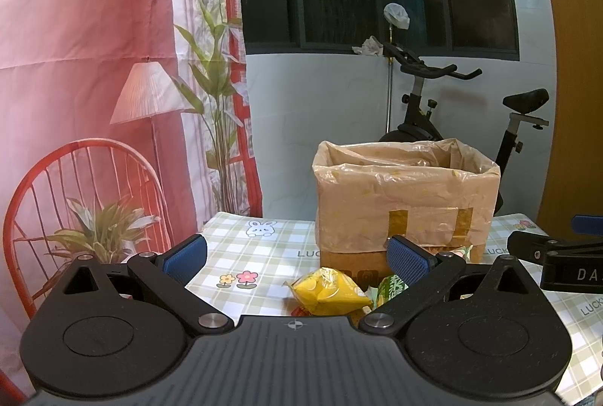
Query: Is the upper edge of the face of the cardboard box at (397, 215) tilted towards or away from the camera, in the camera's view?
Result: Towards.
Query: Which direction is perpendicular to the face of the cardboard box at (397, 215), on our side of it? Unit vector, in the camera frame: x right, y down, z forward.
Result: (-0.14, 0.42, -0.89)
